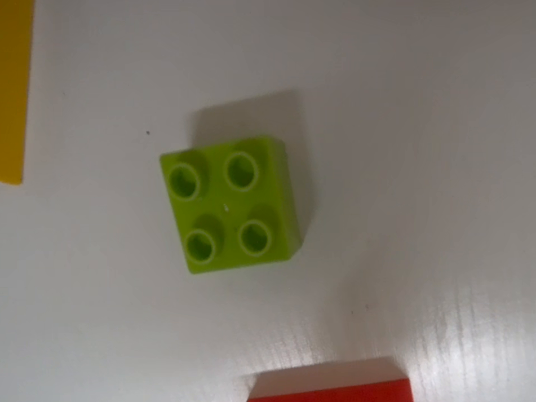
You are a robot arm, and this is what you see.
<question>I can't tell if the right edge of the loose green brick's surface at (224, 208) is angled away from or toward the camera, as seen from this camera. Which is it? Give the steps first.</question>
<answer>Normal (right, down, forward): (-0.22, 0.01, -0.98)
Result: Toward the camera.</answer>
